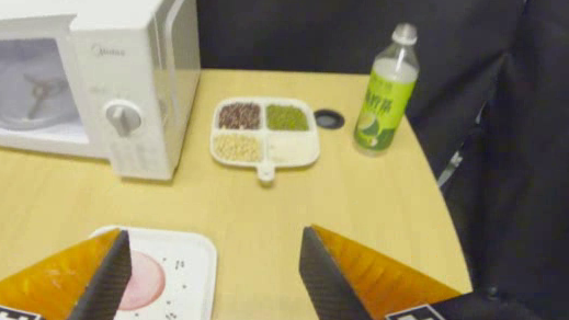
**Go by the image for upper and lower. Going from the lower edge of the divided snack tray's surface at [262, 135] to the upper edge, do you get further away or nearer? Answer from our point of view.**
further away

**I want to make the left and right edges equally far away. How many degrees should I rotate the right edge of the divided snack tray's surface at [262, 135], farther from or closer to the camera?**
turn it closer to the camera by 6°

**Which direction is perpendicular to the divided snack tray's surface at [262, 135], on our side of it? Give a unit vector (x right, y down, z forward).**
[0.11, -0.70, -0.70]

